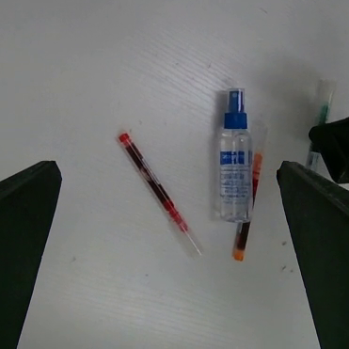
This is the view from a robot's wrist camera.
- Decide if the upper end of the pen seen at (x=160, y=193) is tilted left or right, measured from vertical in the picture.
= left
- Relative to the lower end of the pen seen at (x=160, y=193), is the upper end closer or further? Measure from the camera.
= closer
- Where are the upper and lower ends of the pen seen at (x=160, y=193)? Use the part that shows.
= (x=121, y=134) and (x=200, y=254)
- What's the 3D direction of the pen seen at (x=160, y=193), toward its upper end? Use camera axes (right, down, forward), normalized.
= [-0.52, -0.81, -0.28]
